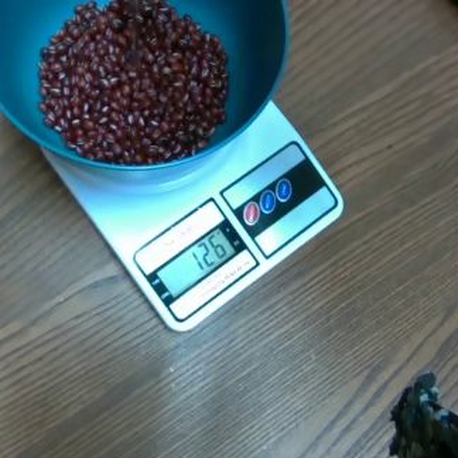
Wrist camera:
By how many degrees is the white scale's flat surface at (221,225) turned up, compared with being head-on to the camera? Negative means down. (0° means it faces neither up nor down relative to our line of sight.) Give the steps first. Normal (right, down, forward): x=0.23, y=-0.14, z=-0.96
Result: 9
